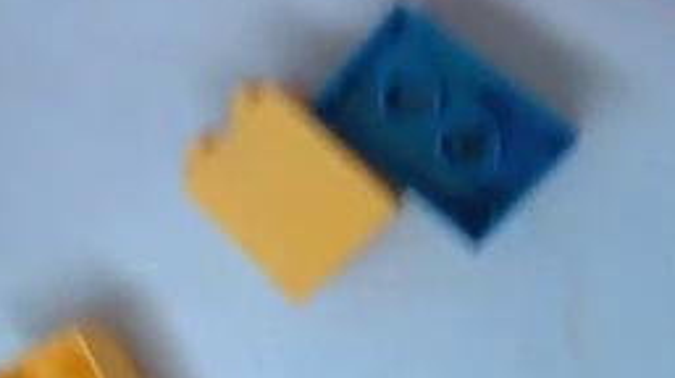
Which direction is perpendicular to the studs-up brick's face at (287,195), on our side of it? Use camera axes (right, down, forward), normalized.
[-0.18, 0.09, -0.98]
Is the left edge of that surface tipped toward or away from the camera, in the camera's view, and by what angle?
13° away
